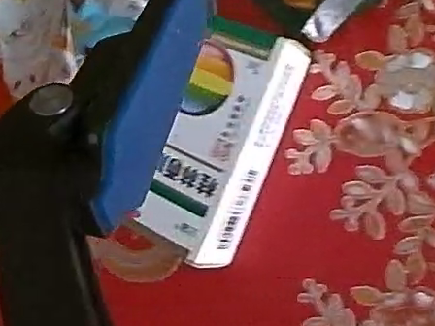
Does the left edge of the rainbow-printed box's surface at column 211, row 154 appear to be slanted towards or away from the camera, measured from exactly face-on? Away
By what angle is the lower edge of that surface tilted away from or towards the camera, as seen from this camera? 9 degrees towards
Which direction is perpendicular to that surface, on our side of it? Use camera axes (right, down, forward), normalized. [-0.44, -0.12, -0.89]
